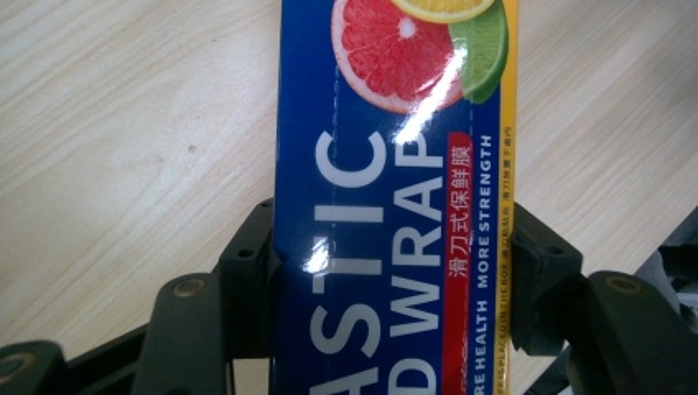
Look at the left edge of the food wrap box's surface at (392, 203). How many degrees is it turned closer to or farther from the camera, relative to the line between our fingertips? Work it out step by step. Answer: Normal (right, down, forward): x=0.03, y=-0.04, z=-1.00
Line between the fingertips: x=1.00, y=0.00, z=0.00
Result: Closer to the camera by 1 deg.
